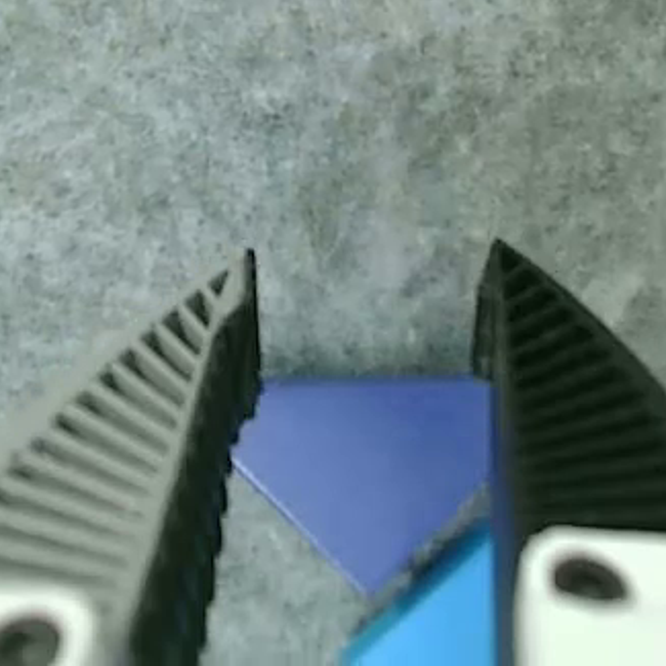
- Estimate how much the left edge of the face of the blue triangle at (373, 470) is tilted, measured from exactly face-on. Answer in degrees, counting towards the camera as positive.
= 3
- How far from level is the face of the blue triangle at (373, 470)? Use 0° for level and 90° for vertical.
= 5°.
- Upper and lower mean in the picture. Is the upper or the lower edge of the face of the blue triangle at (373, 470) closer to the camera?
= The upper edge.
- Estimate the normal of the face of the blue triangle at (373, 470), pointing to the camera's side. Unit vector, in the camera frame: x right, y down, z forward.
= x=0.00, y=0.14, z=-0.99
